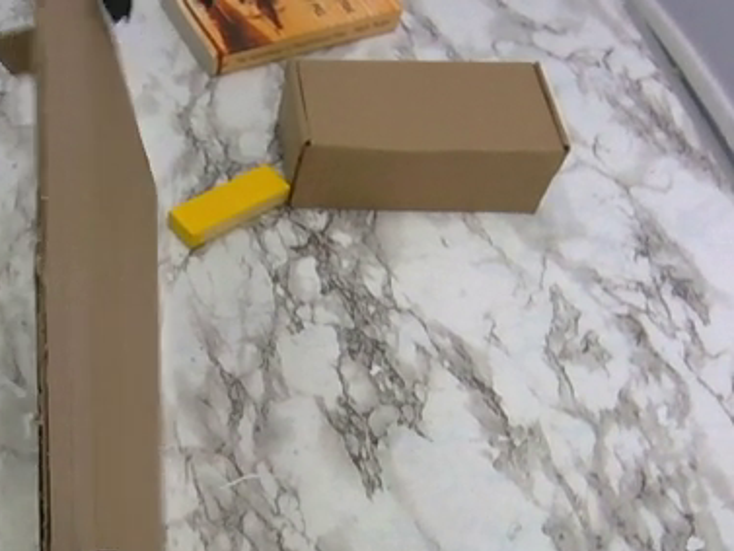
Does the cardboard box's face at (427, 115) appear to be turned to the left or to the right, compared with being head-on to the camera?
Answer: To the right.
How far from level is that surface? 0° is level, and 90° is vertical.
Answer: 1°.
